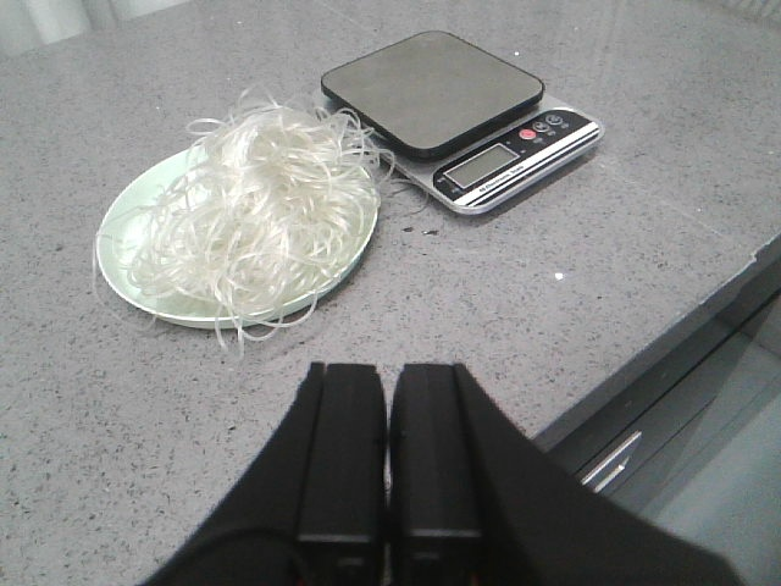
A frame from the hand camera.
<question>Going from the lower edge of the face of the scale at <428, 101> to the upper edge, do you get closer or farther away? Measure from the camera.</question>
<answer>farther away</answer>
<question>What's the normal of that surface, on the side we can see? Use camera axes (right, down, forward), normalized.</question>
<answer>[-0.05, -0.66, -0.75]</answer>
